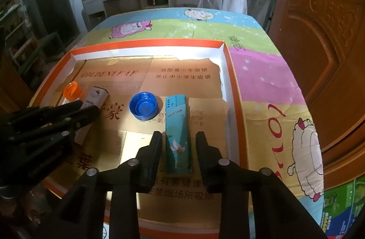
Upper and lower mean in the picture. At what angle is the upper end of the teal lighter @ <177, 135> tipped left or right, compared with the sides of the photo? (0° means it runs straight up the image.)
left by 2°
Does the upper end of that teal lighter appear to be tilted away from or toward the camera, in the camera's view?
away from the camera
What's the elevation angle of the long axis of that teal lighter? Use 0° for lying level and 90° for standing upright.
4°
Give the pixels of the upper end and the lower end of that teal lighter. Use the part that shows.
<176, 94> and <179, 176>
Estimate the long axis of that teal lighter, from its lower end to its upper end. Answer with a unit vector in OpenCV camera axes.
[-0.04, -0.90, 0.43]
